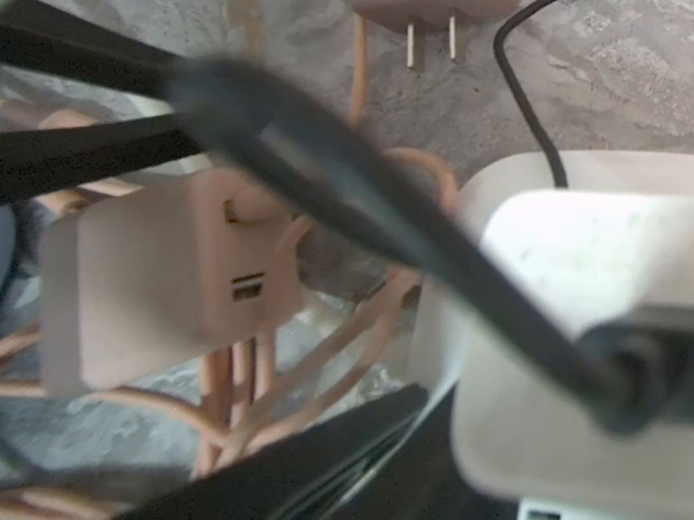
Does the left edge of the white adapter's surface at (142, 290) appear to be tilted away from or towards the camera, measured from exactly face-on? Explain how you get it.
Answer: Normal (right, down, forward): x=-0.59, y=0.09, z=-0.80
Result: away
